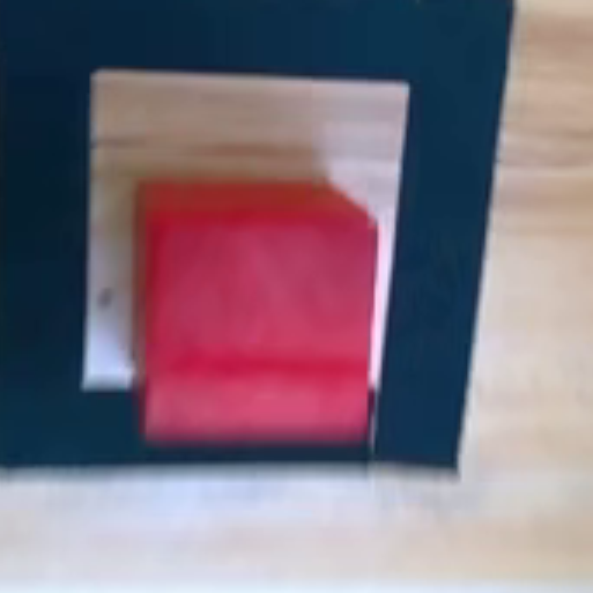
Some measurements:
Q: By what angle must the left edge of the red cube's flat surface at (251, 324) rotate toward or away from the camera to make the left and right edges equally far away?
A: turn it 9° away from the camera
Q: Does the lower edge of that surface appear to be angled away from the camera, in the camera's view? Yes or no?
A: yes
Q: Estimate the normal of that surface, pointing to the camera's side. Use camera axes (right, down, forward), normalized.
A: [0.18, 0.24, -0.95]
